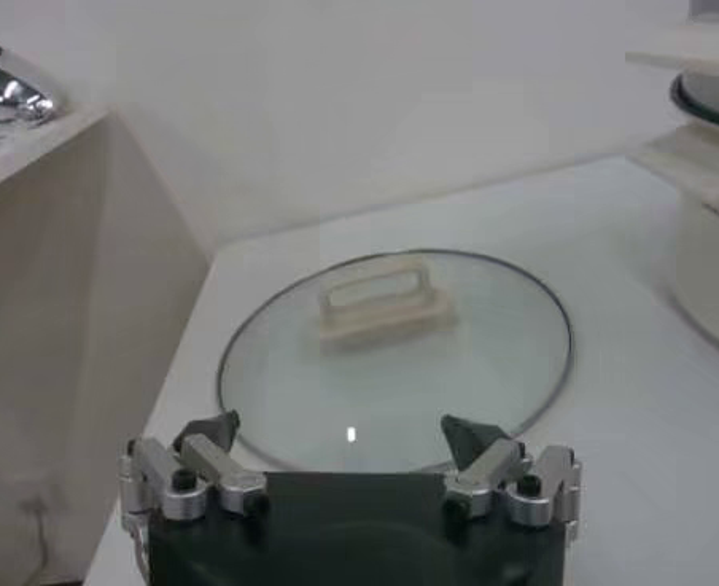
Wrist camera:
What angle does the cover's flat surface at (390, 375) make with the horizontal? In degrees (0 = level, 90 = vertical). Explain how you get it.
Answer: Normal (right, down, forward): x=-0.20, y=-0.81, z=-0.55
Up: x=-0.21, y=-0.81, z=-0.55
Result: 0 deg
